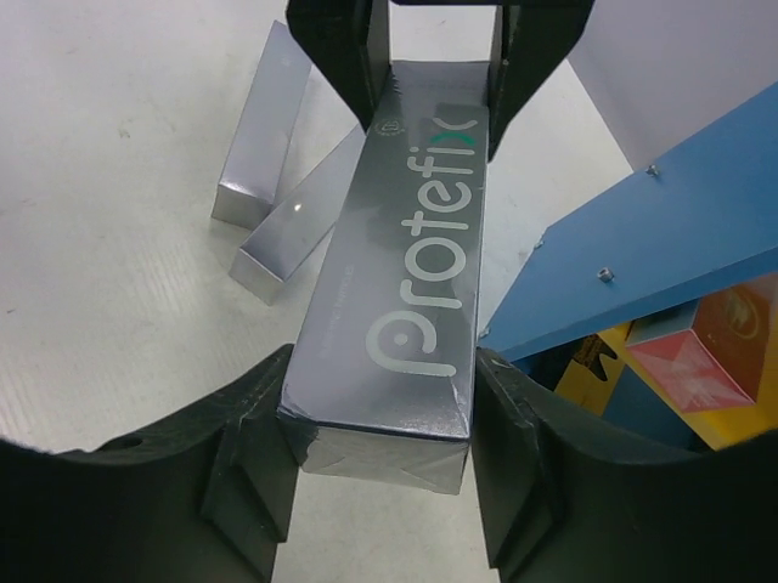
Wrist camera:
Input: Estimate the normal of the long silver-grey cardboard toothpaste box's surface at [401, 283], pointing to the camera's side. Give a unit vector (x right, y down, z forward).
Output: [-0.07, -0.62, -0.78]
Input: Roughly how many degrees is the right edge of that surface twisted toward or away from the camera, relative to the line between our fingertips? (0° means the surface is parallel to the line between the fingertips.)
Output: toward by 5°
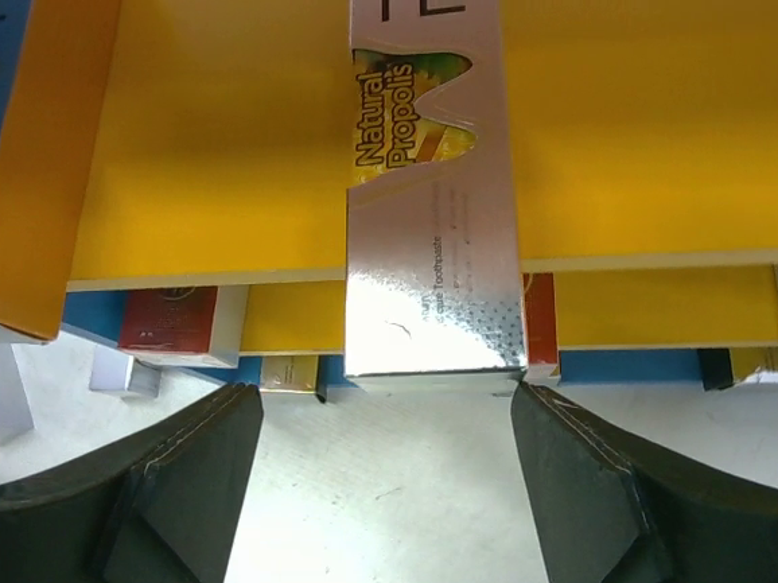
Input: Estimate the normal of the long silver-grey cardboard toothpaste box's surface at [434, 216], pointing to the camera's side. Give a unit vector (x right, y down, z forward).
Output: [-0.15, -0.32, -0.94]
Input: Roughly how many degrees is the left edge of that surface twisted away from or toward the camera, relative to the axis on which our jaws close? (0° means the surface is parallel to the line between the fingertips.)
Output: away by 10°
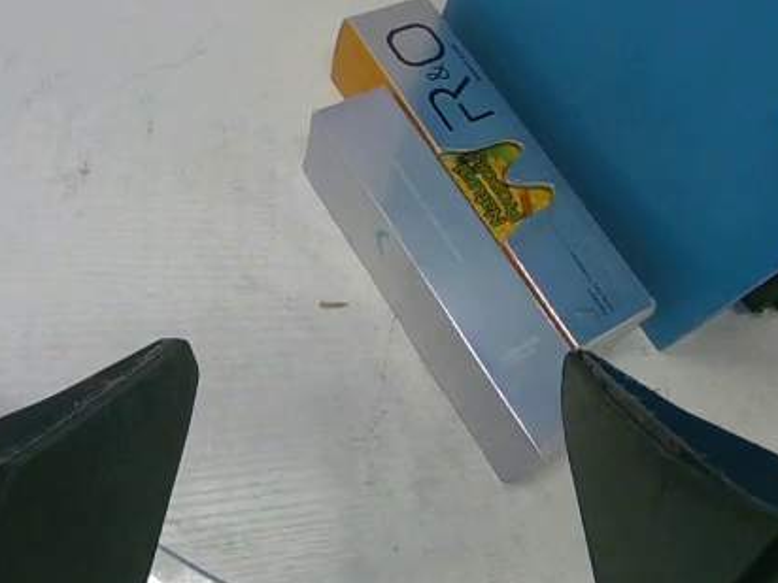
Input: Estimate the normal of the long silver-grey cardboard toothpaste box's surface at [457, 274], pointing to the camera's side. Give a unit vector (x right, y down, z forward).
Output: [0.19, -0.42, -0.89]
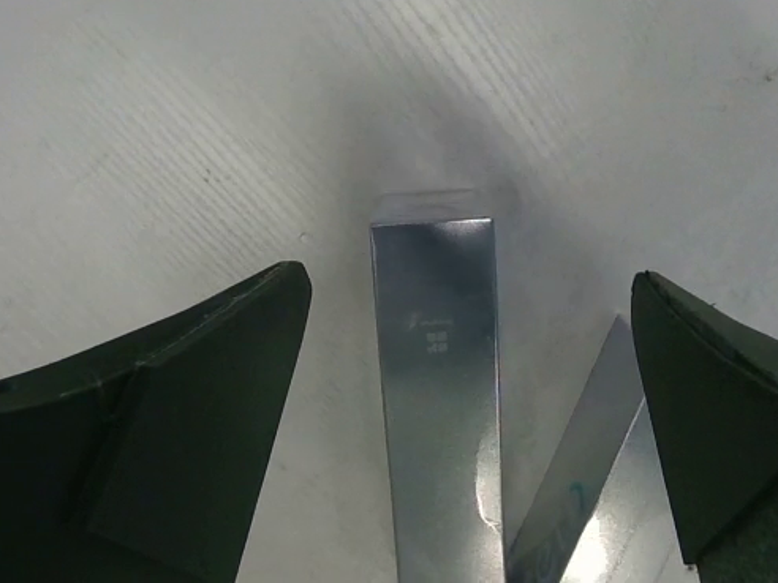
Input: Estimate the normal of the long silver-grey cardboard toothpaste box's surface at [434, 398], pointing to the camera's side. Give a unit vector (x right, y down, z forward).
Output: [-0.01, 0.32, -0.95]
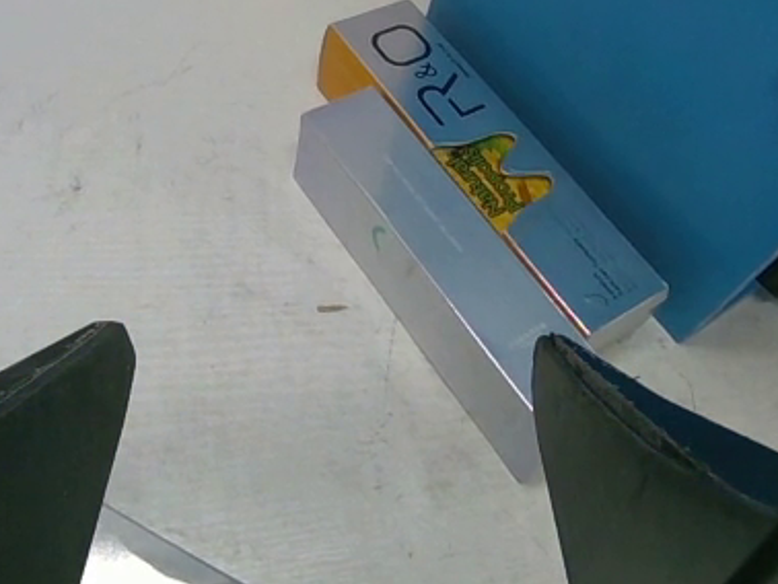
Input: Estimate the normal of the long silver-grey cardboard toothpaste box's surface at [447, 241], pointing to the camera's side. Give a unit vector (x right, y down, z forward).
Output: [0.17, -0.50, -0.85]
